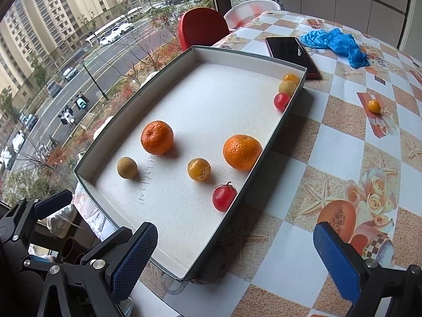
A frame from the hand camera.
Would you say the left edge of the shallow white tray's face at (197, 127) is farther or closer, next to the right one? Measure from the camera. farther
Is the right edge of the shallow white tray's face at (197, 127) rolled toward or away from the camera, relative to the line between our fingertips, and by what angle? 6° toward
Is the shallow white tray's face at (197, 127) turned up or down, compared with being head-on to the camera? up
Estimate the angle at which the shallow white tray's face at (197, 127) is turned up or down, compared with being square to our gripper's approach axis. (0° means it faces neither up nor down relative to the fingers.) 42° up
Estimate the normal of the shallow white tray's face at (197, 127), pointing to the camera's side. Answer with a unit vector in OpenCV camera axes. (-0.21, -0.51, -0.84)
